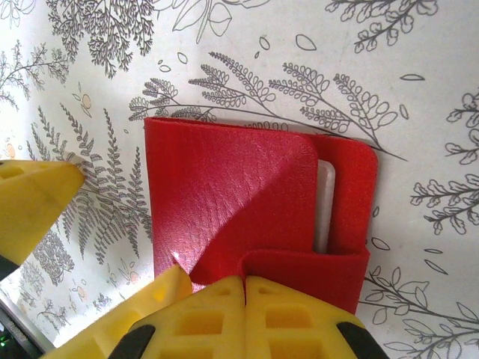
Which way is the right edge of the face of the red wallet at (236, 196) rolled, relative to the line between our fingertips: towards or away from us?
Towards us.
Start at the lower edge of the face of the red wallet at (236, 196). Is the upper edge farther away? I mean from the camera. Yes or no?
No.
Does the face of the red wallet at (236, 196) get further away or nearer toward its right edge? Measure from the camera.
Nearer.
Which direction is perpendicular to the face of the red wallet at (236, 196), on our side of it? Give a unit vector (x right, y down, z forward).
[-0.55, 0.24, -0.80]
